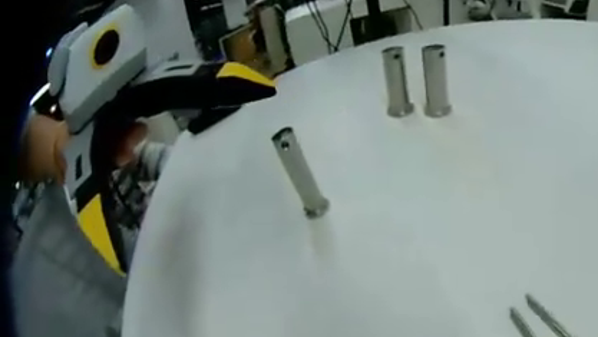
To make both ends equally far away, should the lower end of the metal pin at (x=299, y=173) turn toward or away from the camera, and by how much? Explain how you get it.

Ends: lower (x=321, y=215); upper (x=279, y=131)
Axis, upper to lower (right, down, forward): (0.41, 0.76, 0.50)
Result: turn it 32° toward the camera

